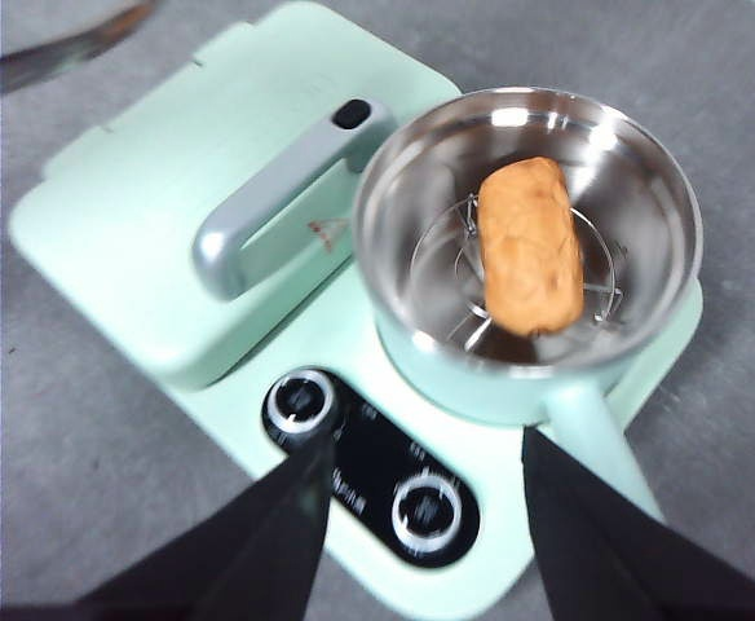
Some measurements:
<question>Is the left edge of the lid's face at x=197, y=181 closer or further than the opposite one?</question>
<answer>further</answer>
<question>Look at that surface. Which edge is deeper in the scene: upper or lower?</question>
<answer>upper</answer>
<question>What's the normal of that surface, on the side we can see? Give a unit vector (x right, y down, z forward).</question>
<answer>[-0.12, -0.43, -0.89]</answer>
